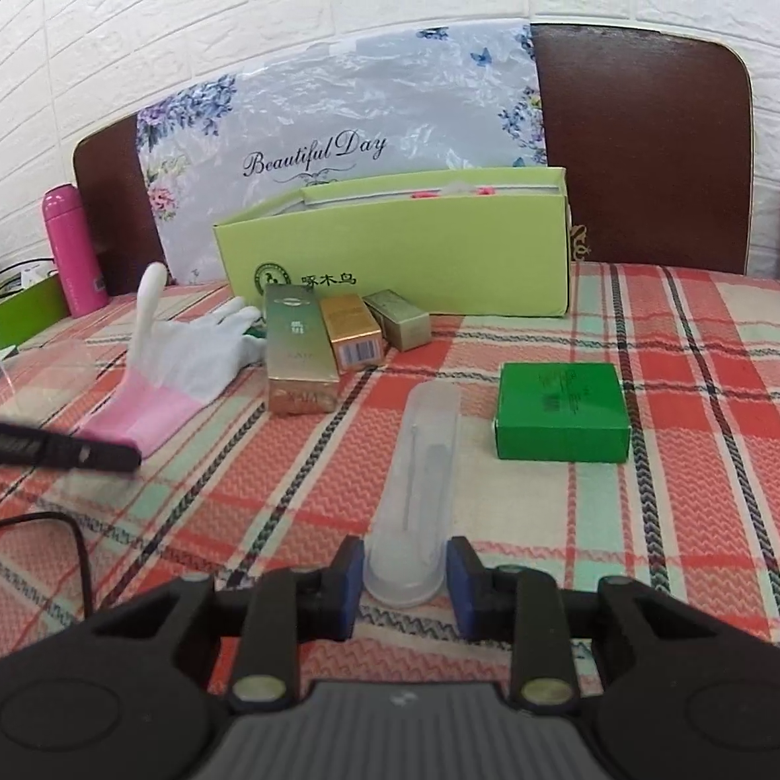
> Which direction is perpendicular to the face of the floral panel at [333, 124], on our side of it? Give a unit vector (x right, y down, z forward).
x=-0.30, y=0.49, z=-0.82
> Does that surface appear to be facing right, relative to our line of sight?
no
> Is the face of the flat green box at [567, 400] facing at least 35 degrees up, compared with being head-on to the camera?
yes
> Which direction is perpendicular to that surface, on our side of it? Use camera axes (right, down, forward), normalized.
x=-0.14, y=-0.84, z=-0.53
